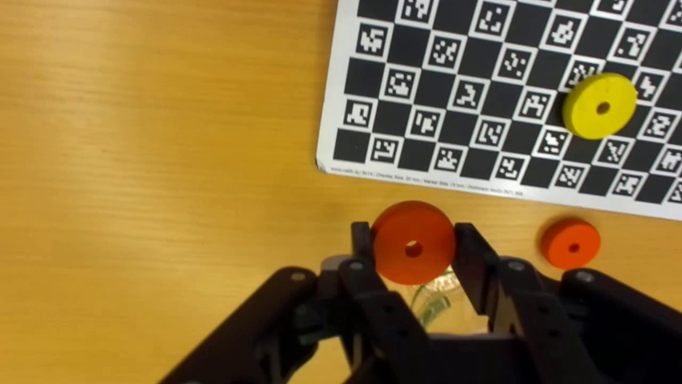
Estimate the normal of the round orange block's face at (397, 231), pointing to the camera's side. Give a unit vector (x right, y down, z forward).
[0.08, 0.28, -0.96]
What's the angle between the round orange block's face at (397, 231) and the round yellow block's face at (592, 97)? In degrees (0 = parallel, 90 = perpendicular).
10°.
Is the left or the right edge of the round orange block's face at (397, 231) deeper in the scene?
The right edge.
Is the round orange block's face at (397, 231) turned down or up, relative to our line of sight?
Down.
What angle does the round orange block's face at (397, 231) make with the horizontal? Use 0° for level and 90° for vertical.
7°.
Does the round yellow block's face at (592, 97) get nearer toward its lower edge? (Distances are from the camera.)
No.
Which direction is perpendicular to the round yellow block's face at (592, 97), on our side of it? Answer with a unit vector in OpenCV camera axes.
[0.03, 0.43, -0.90]
